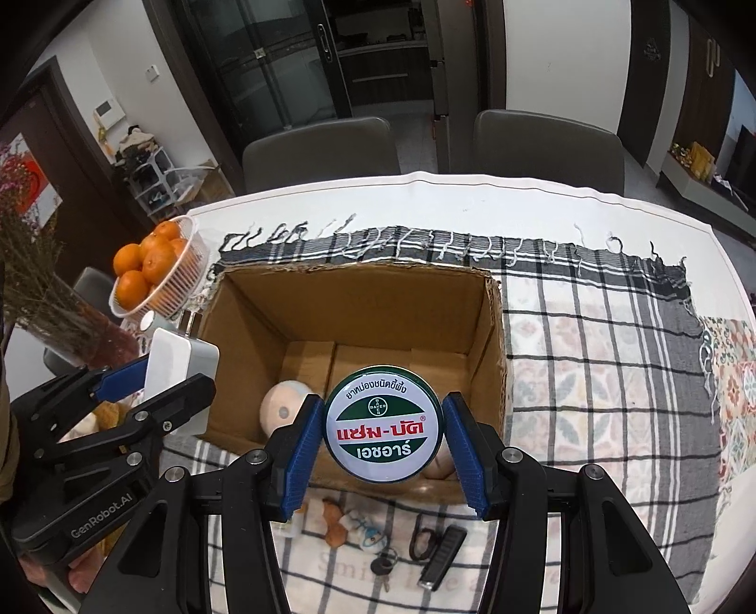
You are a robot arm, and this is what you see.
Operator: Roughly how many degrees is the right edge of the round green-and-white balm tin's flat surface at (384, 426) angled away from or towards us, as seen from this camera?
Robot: Towards us by 5 deg.
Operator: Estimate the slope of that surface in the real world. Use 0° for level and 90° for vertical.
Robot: 20 deg.
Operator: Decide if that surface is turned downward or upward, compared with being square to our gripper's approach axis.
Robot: Upward.
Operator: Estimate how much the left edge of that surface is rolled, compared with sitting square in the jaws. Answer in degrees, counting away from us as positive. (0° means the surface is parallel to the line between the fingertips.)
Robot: 6
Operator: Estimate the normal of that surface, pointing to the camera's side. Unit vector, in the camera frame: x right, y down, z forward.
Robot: x=-0.11, y=-0.24, z=-0.97
